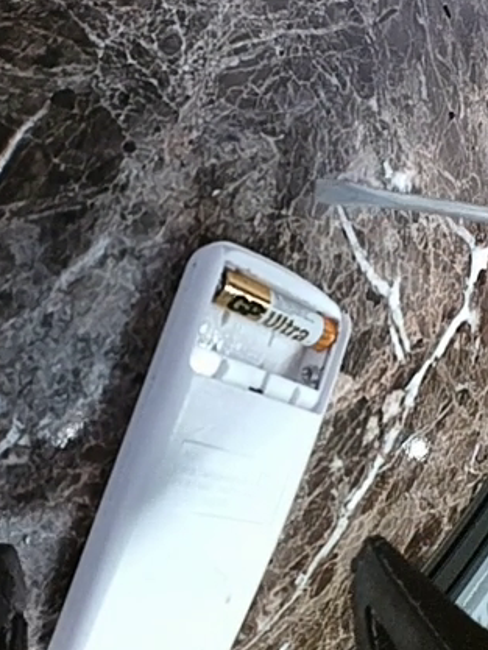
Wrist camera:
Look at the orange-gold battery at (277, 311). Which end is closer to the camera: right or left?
left
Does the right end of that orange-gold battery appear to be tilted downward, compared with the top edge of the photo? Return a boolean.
true
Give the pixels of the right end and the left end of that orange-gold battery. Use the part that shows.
(335, 341) and (219, 282)
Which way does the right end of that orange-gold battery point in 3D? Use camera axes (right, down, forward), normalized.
x=0.76, y=0.35, z=0.55
